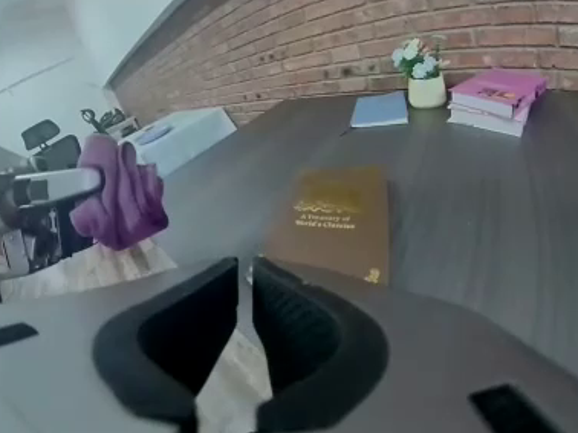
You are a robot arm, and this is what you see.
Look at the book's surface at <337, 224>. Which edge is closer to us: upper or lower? Lower
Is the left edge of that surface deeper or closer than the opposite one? Deeper
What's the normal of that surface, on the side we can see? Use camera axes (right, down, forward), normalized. (-0.23, -0.70, -0.67)
